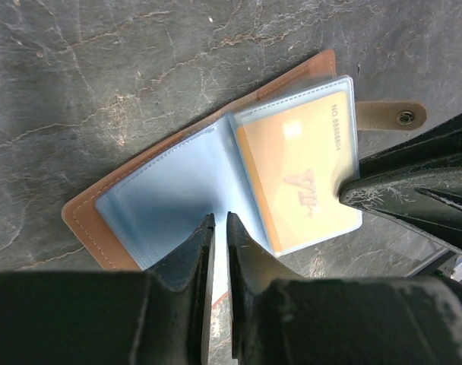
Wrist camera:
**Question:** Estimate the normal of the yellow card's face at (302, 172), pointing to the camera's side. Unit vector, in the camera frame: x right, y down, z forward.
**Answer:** (0.14, 0.45, -0.88)

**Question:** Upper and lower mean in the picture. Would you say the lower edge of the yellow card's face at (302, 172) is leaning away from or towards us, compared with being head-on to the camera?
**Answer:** Away

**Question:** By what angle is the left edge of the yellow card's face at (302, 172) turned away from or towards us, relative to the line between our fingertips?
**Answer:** Towards by 7°

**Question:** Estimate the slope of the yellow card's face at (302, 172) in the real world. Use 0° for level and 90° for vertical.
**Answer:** 28°

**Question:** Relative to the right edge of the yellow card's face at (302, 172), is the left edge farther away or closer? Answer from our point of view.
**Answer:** Closer

